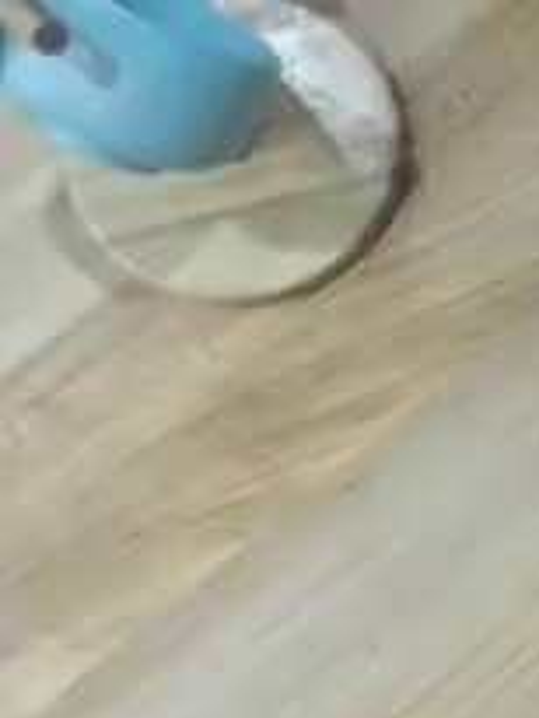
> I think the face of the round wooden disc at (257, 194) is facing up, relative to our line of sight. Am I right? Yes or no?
yes
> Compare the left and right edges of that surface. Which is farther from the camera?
left
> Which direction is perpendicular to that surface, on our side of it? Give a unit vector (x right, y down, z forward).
[-0.51, -0.27, -0.82]
